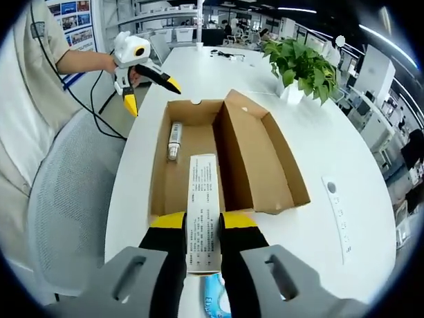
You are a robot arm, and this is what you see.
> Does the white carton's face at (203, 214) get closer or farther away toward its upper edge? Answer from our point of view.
Farther away
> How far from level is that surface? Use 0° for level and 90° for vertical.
3°
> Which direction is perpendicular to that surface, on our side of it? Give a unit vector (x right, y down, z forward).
x=0.04, y=-0.61, z=-0.79
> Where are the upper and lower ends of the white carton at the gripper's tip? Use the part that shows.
(204, 153) and (203, 274)
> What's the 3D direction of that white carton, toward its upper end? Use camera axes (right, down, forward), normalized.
x=-0.03, y=-0.80, z=0.60
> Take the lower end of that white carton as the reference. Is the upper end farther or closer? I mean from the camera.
Farther
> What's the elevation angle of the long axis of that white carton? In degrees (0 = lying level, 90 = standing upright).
1°
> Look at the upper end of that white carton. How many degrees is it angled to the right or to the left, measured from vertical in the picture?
0°
